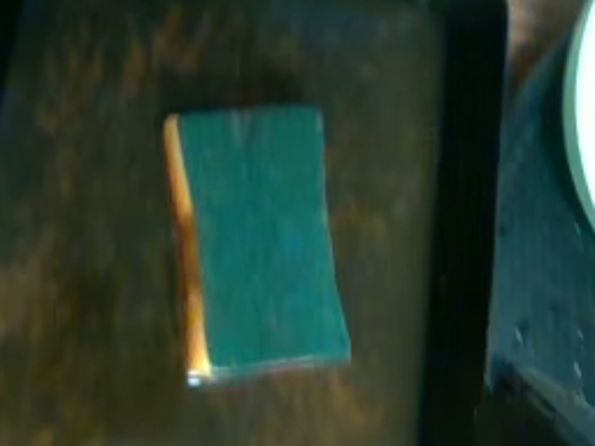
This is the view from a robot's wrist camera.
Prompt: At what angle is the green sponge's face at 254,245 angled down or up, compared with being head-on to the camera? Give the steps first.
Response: Normal (right, down, forward): [0.29, -0.09, -0.95]
Result: 3° up

